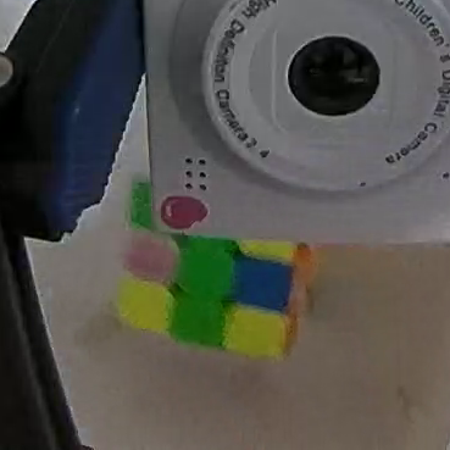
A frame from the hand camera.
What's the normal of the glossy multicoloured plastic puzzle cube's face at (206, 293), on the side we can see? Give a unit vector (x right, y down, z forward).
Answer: (-0.31, 0.21, -0.93)
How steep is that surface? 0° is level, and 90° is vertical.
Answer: 1 degree
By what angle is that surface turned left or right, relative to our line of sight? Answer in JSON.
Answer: {"direction": "left", "degrees": 20}
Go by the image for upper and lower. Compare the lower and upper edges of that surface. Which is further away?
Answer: lower
